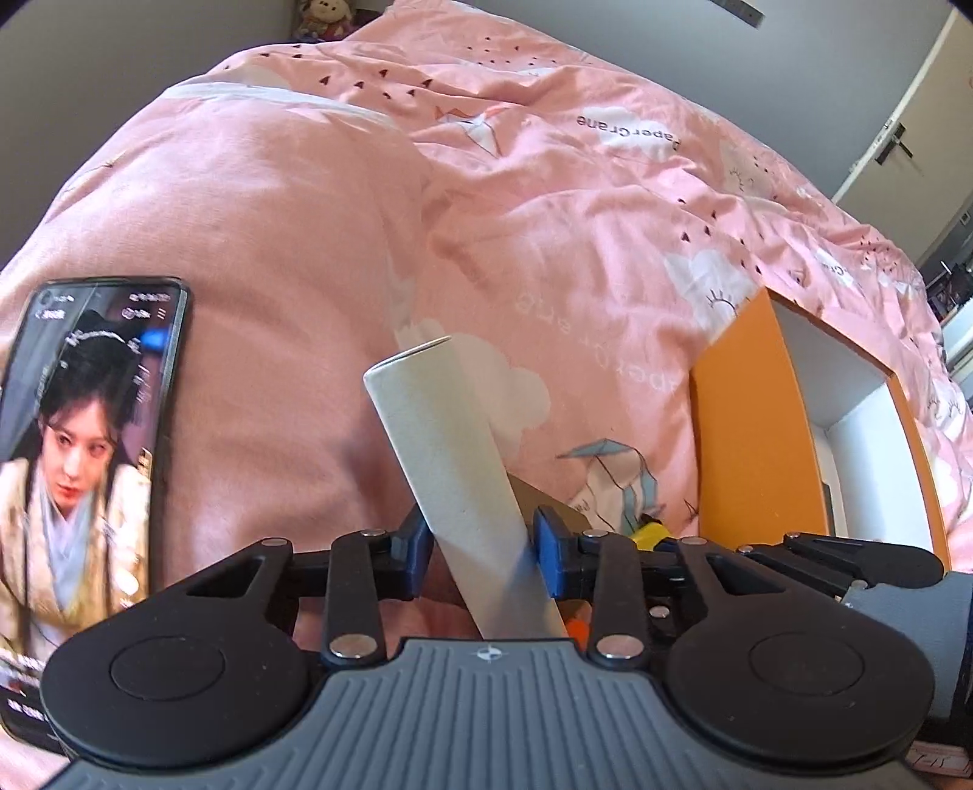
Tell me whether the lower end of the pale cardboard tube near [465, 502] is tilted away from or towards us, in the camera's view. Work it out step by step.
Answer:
Ends: lower [531, 650]; upper [404, 351]
Axis, upper to lower (right, down, forward): x=0.36, y=0.93, z=0.08
Result: Away from us.
